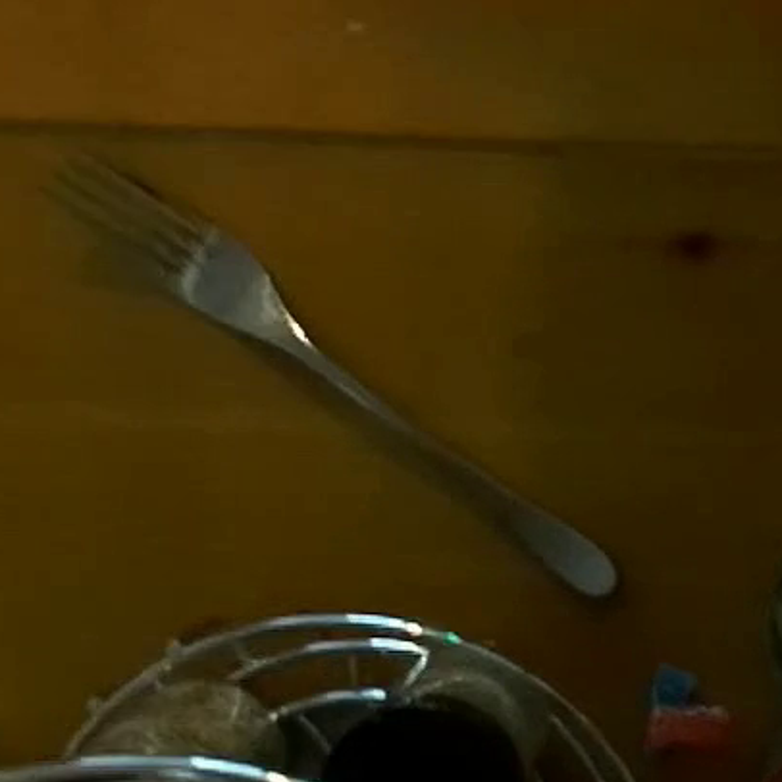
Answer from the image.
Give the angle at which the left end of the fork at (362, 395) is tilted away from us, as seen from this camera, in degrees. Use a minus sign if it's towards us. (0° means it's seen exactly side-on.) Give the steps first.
Ends: left (66, 161); right (612, 592)
Axis, right to left (right, down, forward): (-0.77, -0.62, 0.17)
Result: 11
